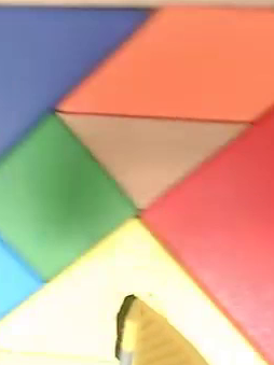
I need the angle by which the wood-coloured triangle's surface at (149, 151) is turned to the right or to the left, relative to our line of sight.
to the right by 7°

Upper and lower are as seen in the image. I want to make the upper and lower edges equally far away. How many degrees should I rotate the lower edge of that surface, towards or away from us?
turn it towards us by 13°

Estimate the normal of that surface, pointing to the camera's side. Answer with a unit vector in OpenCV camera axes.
[0.09, 0.28, -0.96]

